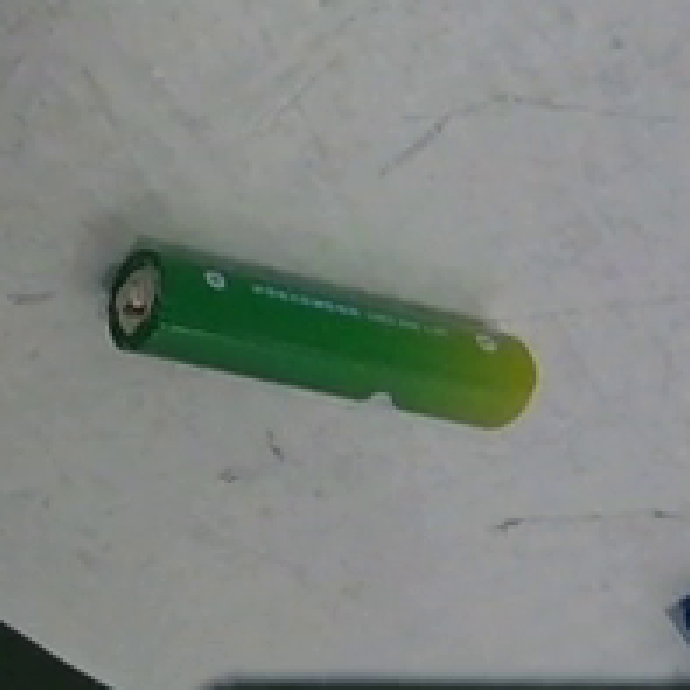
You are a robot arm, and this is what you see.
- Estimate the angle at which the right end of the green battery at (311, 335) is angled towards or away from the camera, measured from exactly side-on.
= away by 35 deg
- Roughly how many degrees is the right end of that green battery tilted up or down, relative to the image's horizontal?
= down by 13 deg
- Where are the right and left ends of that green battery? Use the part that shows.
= (535, 385) and (110, 290)
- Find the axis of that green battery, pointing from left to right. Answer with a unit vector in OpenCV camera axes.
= (0.79, 0.19, 0.59)
